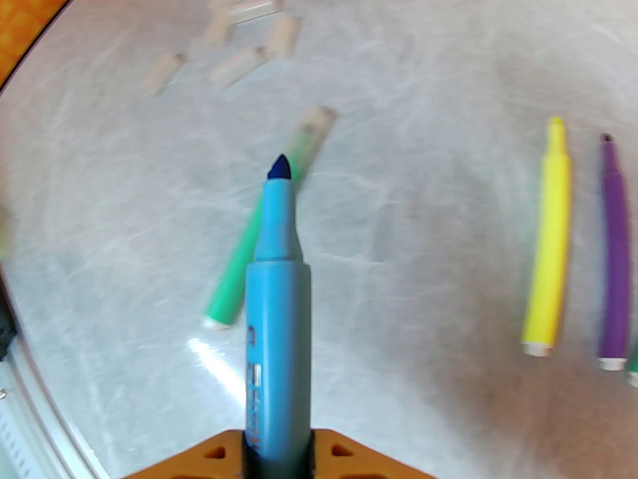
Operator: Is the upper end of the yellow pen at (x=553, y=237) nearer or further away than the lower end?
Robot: further away
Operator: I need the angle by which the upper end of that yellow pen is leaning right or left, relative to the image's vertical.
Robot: right by 5°
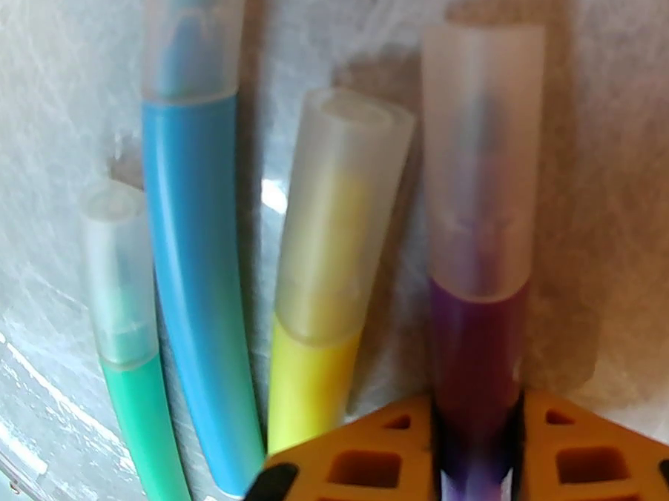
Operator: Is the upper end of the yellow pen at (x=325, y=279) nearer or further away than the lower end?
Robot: nearer
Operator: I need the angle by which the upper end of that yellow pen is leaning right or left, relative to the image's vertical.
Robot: right by 11°
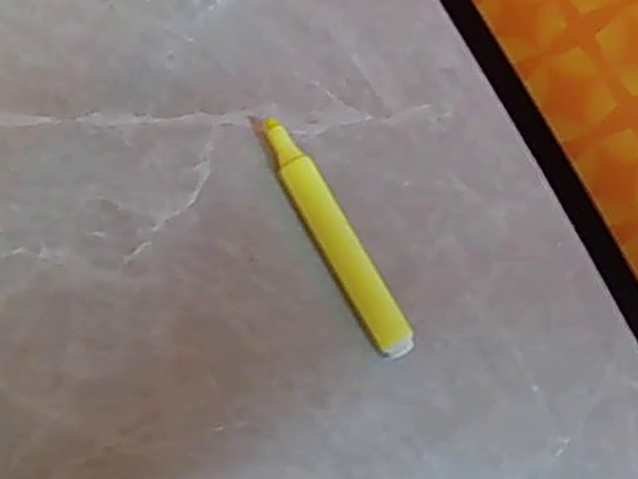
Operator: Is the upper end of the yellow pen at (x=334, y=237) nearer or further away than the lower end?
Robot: further away
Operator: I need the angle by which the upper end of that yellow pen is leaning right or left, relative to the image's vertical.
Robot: left by 30°
